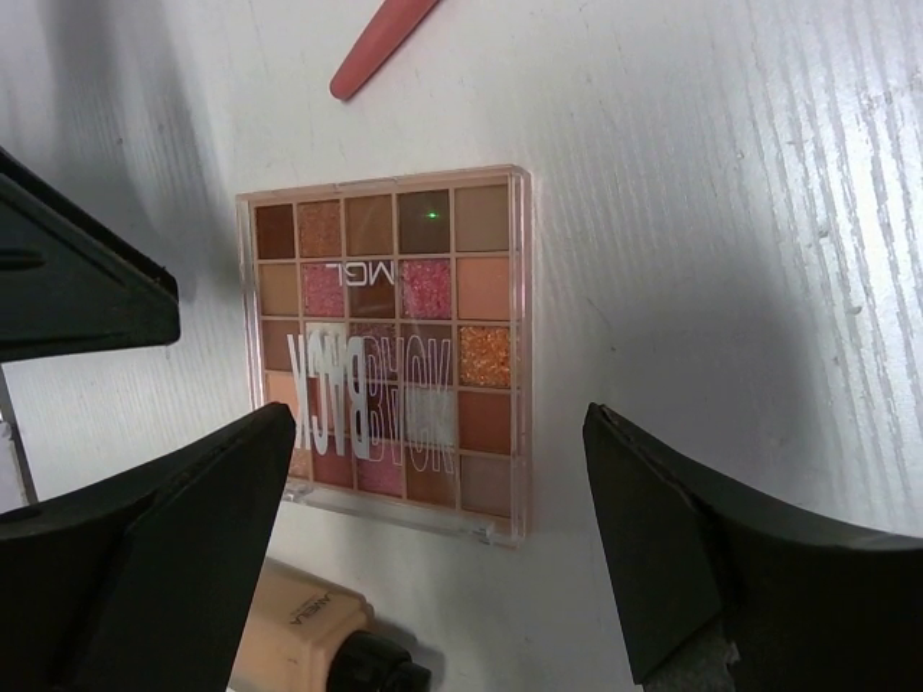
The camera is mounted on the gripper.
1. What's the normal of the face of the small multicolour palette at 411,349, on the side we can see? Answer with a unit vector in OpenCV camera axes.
x=-0.44, y=0.12, z=-0.89
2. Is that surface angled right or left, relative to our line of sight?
Left
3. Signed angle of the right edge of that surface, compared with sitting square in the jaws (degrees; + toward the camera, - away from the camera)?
26
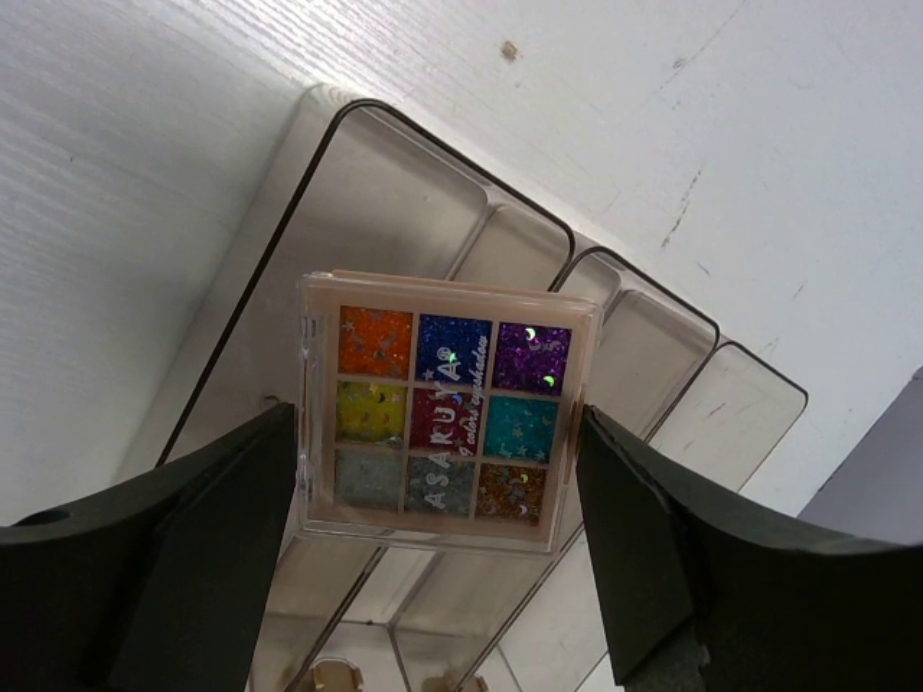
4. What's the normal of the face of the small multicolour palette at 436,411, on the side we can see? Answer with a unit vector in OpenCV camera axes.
x=0.04, y=0.25, z=-0.97
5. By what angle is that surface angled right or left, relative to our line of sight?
0°
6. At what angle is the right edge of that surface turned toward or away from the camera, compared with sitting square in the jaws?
3° away from the camera
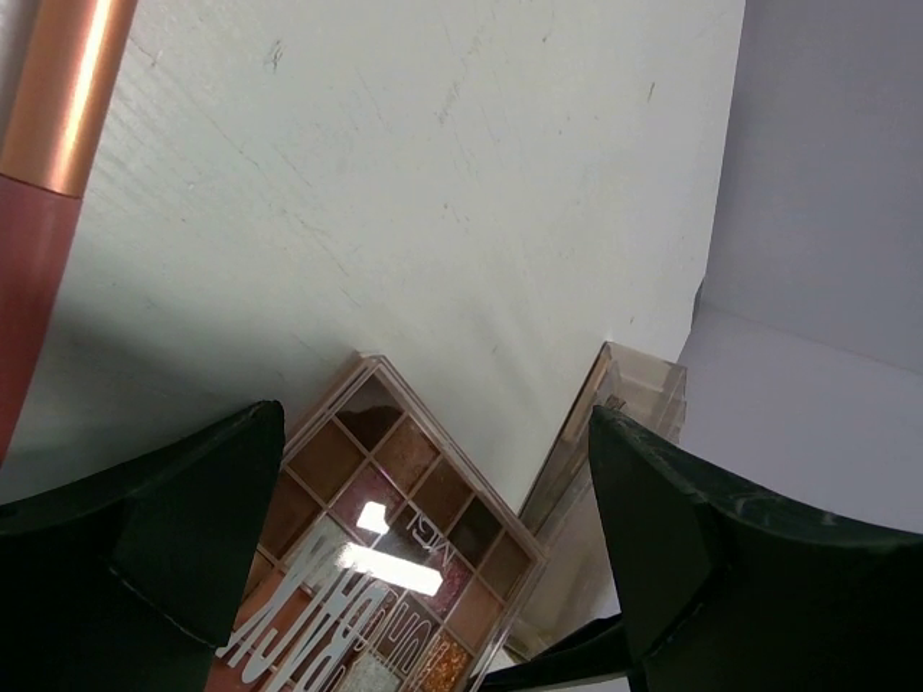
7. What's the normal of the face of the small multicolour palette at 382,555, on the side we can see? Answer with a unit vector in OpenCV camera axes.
x=0.66, y=-0.08, z=-0.75
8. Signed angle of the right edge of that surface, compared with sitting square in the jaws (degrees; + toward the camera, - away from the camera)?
-41
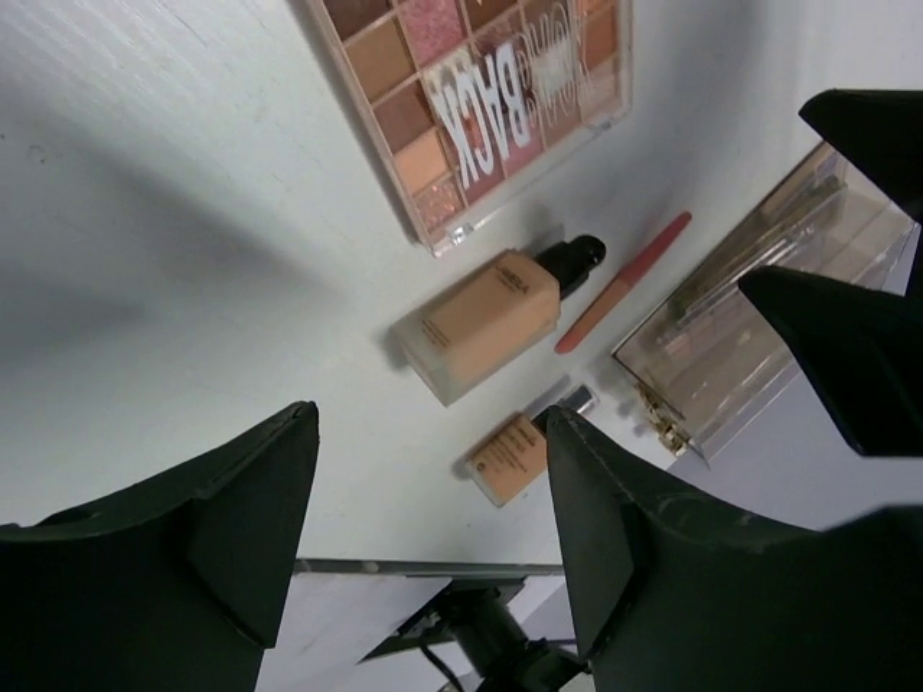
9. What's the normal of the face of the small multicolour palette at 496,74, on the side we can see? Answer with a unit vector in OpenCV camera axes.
x=0.57, y=0.62, z=-0.54
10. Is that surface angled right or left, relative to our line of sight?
Right
